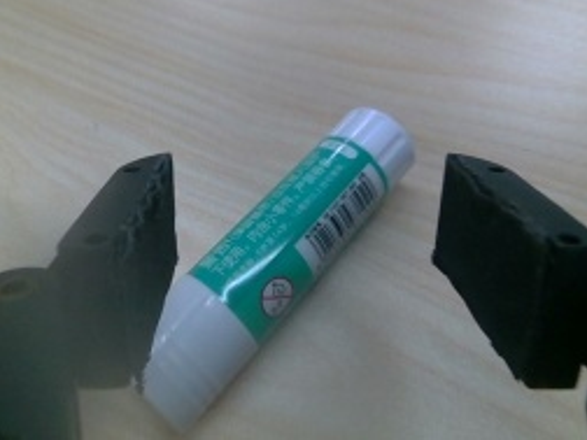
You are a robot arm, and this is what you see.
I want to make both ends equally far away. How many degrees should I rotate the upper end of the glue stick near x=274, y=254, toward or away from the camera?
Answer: Turn it 19° toward the camera.
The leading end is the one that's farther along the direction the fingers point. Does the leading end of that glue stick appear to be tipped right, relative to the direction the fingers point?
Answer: Yes.
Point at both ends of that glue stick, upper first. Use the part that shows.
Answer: x=392, y=119 and x=147, y=401
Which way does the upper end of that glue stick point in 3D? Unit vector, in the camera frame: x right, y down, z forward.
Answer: (0.62, -0.70, 0.36)
